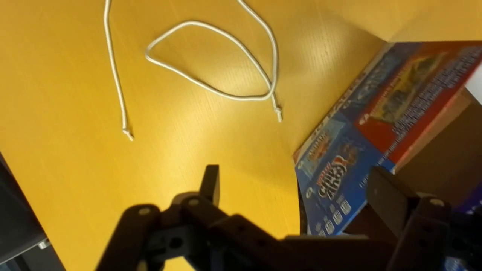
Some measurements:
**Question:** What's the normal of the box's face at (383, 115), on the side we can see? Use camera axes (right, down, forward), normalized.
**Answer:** x=-0.80, y=-0.56, z=-0.22

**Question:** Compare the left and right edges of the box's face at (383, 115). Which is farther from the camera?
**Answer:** Left

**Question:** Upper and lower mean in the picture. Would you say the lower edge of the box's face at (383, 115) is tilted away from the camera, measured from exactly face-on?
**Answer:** No

